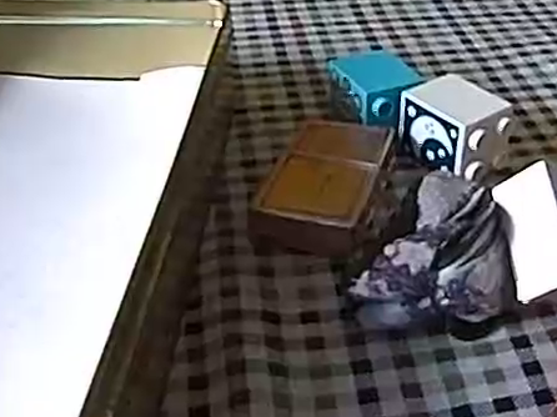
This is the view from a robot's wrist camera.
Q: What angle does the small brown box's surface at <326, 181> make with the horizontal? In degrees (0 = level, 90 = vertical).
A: 4°
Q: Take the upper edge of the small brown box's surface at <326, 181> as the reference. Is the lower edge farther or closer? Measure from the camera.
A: Closer
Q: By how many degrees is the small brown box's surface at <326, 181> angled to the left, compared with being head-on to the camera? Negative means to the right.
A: 3
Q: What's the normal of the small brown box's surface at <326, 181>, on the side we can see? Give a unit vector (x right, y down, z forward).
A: x=-0.06, y=-0.81, z=-0.59
